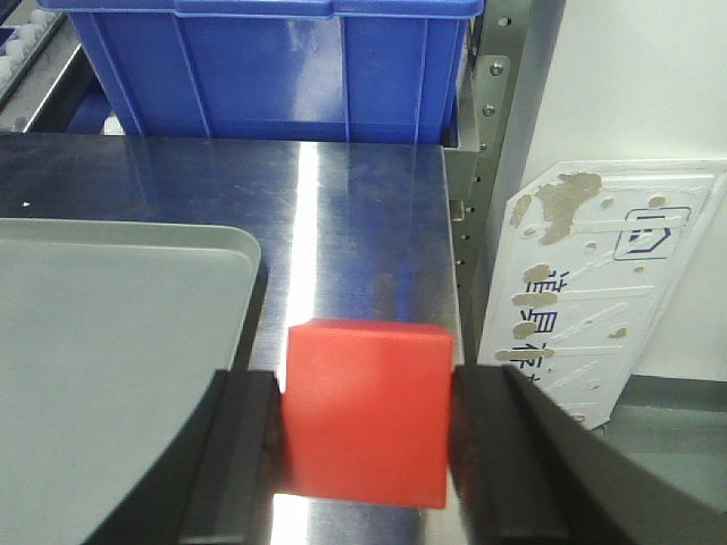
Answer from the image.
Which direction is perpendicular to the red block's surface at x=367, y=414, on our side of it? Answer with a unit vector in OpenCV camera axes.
(-0.06, 0.07, -1.00)

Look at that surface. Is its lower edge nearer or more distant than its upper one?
more distant

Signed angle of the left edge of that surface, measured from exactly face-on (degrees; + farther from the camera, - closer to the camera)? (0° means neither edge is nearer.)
3

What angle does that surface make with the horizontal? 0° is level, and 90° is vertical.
51°

